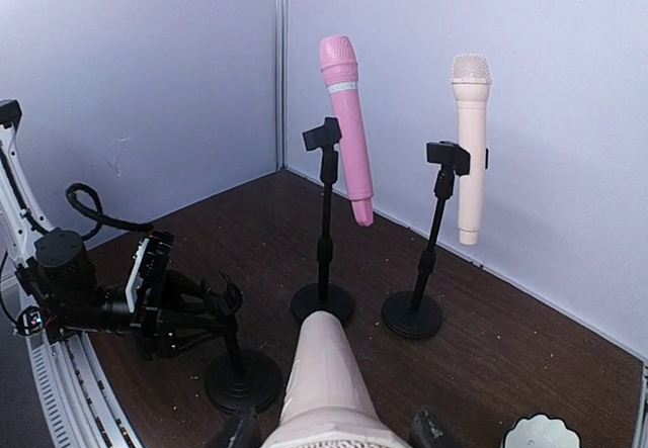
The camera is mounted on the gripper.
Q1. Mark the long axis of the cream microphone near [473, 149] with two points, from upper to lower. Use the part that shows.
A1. [468, 54] and [470, 244]

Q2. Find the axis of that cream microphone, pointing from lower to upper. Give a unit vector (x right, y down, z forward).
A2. [-0.12, -0.92, -0.37]

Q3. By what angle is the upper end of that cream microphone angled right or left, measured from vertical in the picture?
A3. 1 degree left

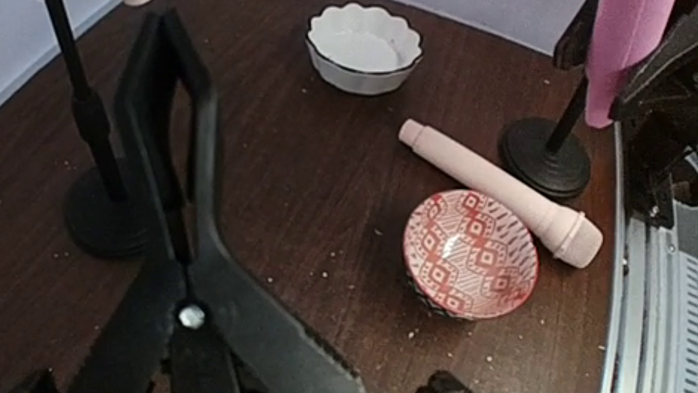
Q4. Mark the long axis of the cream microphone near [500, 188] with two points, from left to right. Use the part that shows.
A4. [401, 128] and [597, 251]

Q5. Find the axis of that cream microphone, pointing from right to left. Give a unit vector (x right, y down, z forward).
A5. [-0.77, -0.53, 0.36]

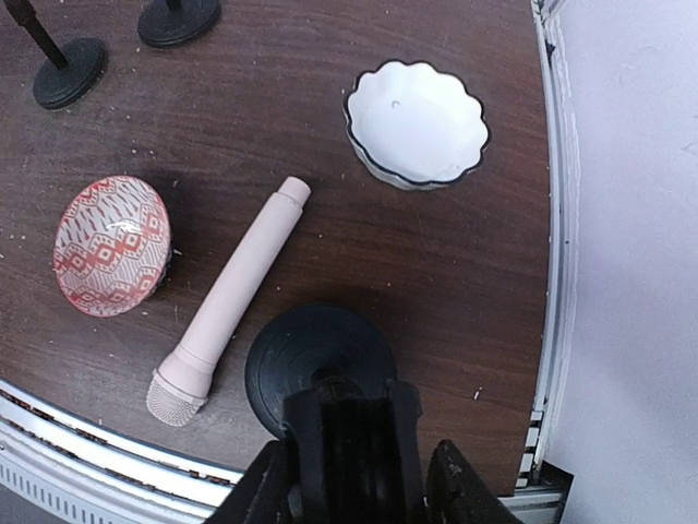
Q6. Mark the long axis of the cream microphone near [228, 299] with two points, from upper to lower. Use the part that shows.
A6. [301, 180] and [162, 421]

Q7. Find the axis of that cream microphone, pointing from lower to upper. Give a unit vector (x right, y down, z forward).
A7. [0.46, -0.84, 0.29]

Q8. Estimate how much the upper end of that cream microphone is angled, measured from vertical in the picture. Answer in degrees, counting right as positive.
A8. 30

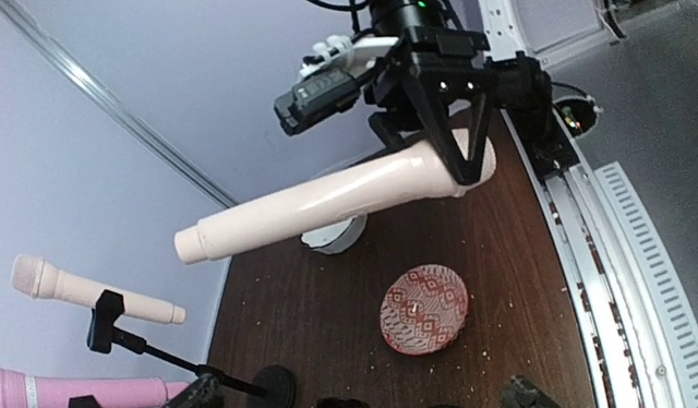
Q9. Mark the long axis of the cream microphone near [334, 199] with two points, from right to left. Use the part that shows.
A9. [494, 151] and [176, 249]

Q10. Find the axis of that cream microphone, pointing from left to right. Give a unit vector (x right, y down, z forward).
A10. [0.96, -0.29, -0.04]

